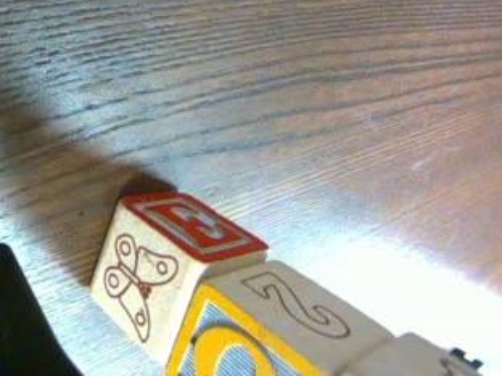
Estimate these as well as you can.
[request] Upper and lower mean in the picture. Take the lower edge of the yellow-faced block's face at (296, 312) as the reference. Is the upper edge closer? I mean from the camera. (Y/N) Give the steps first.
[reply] Normal (right, down, forward): x=0.26, y=-0.88, z=-0.41
Result: N
